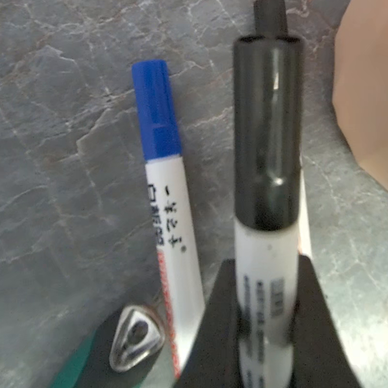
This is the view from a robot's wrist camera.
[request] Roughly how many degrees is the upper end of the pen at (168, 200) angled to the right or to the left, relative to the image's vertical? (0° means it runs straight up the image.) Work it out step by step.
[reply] Ends: upper (149, 60); lower (192, 370)
Result: left by 8 degrees
